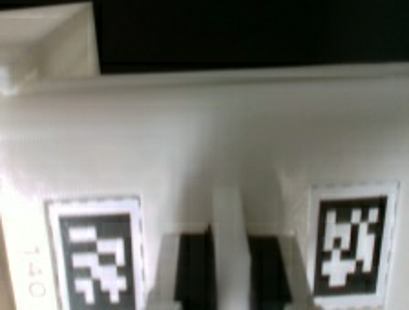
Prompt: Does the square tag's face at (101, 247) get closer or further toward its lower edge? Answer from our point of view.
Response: Further.

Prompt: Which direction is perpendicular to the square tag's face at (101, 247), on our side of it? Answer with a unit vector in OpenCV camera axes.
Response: x=0.01, y=0.41, z=-0.91

